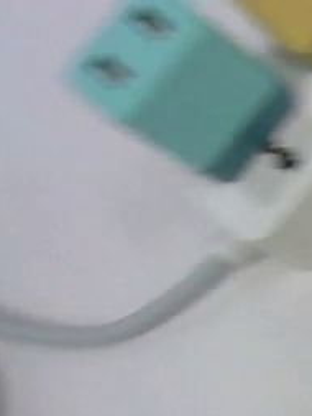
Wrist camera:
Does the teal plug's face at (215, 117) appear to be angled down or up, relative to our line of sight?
down
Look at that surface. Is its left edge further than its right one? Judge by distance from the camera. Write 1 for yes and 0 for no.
0
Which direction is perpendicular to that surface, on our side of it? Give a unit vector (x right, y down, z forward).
x=0.47, y=0.54, z=-0.70
